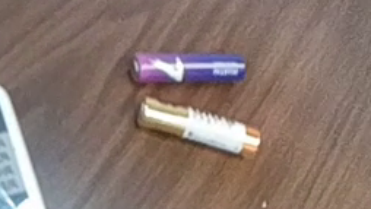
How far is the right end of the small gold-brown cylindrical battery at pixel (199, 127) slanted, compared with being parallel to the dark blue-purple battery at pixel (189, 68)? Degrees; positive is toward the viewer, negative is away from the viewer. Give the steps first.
Ends: right (259, 146); left (138, 110)
Axis, left to right (right, down, forward): (0.94, 0.24, 0.25)
Other ends: right (246, 70); left (131, 67)
Other axis, left to right: (0.90, -0.03, 0.44)
Result: 11
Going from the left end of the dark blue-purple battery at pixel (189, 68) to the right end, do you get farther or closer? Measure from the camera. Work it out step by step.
Ends: right (246, 70); left (131, 67)
Axis, left to right (right, down, forward): (0.90, -0.03, 0.44)
Result: Farther
